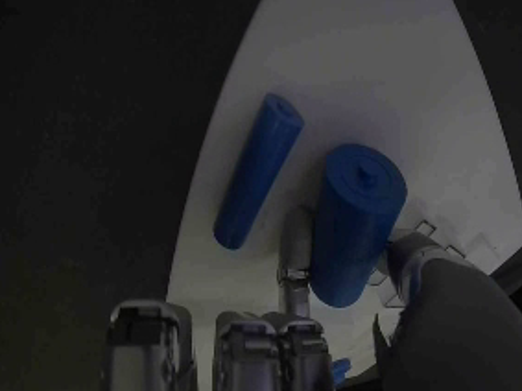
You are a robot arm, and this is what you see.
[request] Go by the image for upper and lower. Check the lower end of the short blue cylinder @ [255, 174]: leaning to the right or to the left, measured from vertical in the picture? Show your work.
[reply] Ends: lower [226, 247]; upper [289, 104]
Result: Left
